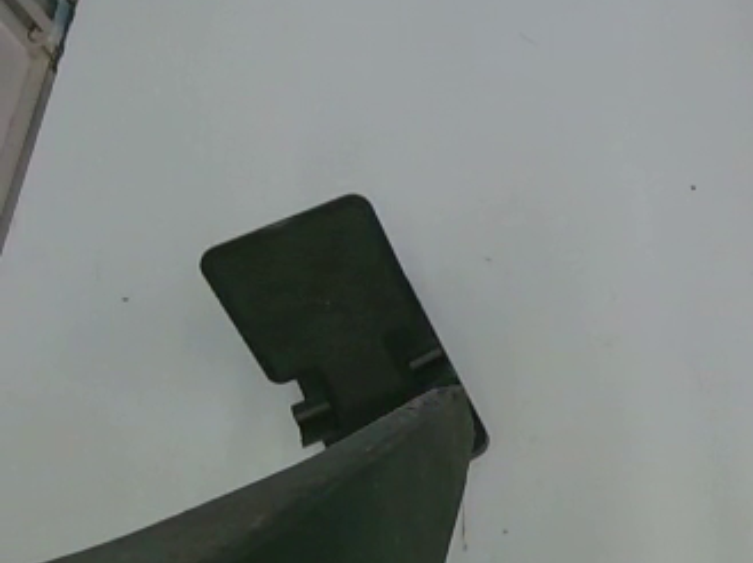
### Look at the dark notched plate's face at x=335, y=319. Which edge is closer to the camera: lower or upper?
Upper

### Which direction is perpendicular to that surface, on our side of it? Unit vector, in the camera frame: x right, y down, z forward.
x=0.14, y=0.43, z=-0.89

